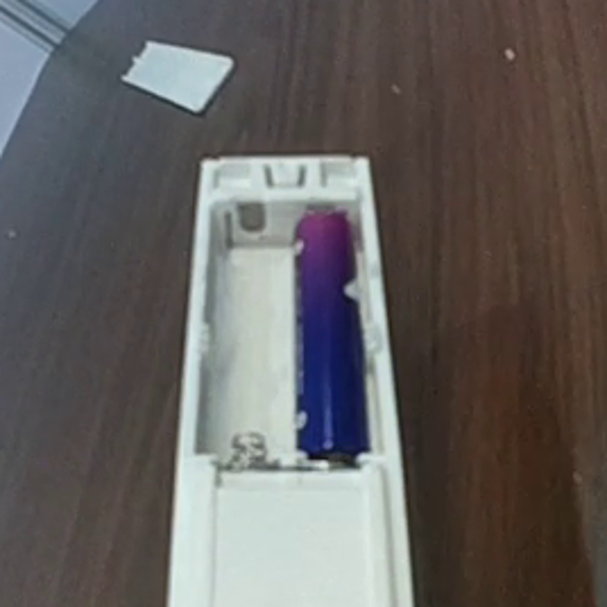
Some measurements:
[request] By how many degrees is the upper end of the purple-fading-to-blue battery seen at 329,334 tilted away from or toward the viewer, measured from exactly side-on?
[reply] 35 deg away.
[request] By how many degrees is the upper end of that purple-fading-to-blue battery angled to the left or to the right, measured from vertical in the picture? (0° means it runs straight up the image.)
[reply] 1 deg left.
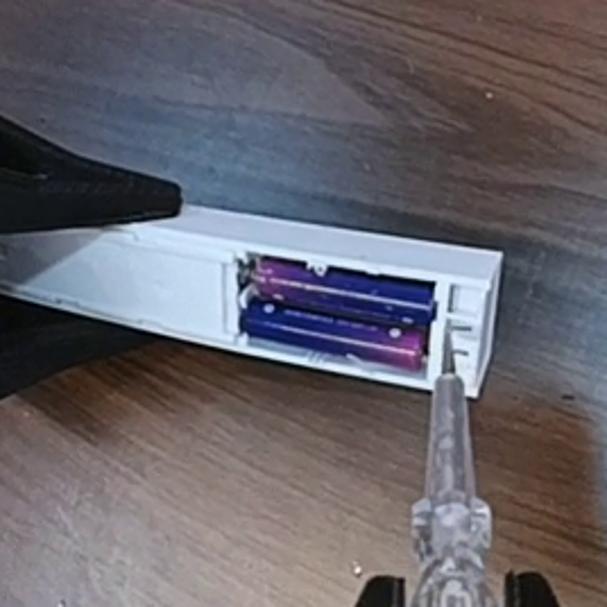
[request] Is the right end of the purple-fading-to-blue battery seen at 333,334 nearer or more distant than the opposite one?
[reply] Nearer.
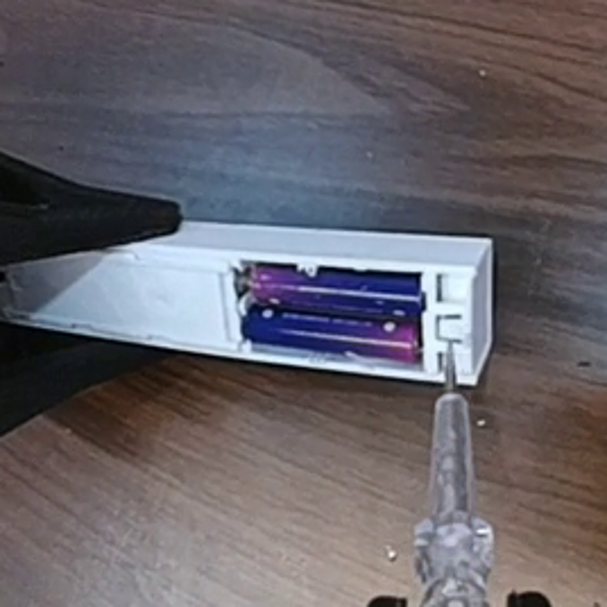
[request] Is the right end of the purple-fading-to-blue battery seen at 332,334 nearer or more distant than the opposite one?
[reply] Nearer.
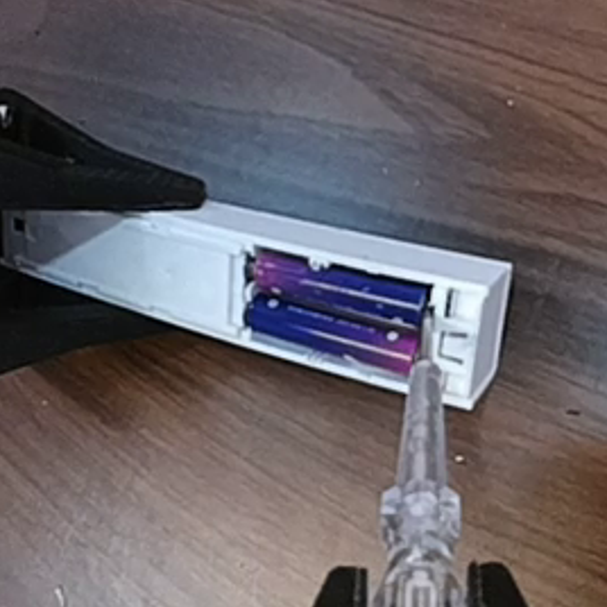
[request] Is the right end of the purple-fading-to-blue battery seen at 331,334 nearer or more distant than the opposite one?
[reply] Nearer.
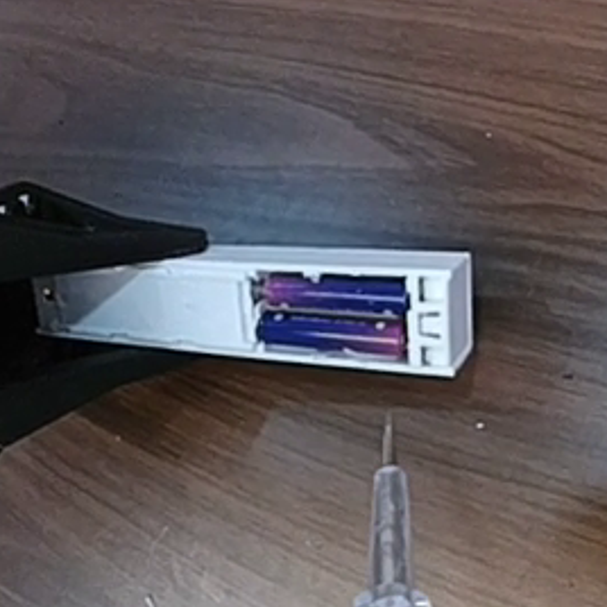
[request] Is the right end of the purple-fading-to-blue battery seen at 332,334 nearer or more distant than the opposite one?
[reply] Nearer.
